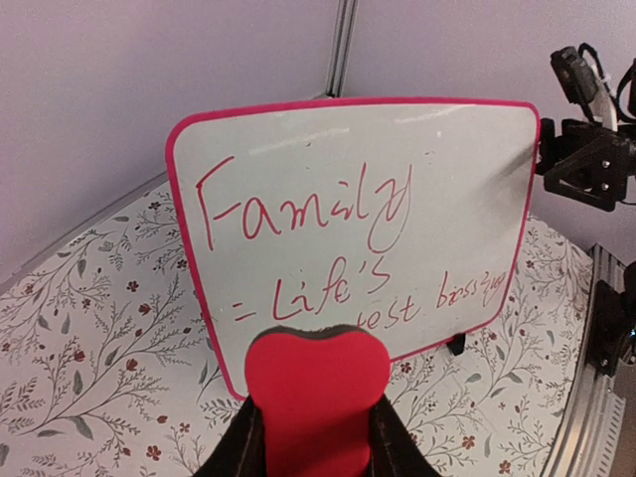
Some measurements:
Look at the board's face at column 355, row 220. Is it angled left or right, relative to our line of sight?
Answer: right
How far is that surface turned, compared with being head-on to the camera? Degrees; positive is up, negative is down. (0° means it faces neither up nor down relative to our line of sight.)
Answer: -24
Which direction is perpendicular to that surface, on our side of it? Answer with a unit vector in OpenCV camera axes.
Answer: [0.32, 0.42, -0.85]
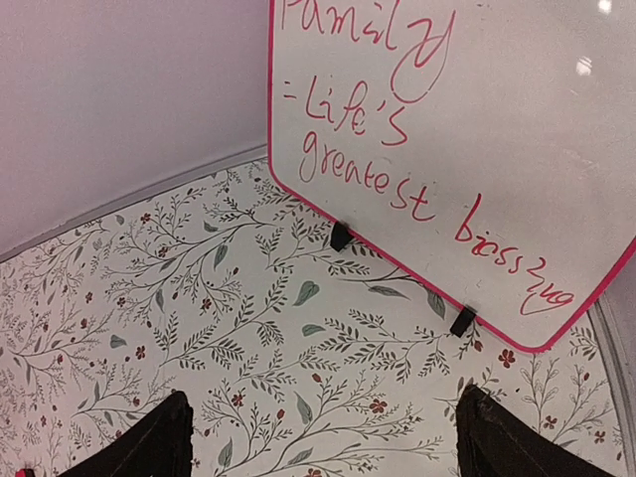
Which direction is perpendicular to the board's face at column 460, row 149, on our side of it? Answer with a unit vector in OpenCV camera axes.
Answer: [-0.70, 0.46, -0.55]
